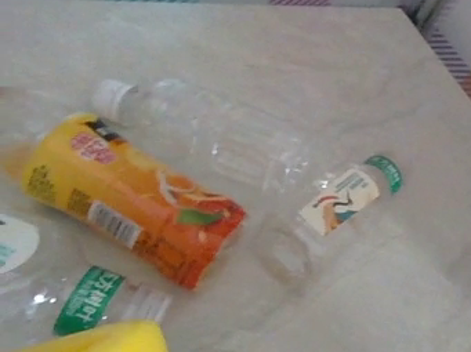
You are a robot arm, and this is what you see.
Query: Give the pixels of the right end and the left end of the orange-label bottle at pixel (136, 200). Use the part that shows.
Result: (221, 251) and (40, 142)
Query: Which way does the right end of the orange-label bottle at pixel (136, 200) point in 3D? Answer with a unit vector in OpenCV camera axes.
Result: [0.82, 0.54, -0.16]
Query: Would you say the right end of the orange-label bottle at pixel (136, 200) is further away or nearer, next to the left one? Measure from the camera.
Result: Nearer.
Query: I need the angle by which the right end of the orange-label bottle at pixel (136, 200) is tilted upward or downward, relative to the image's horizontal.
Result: 31° down.
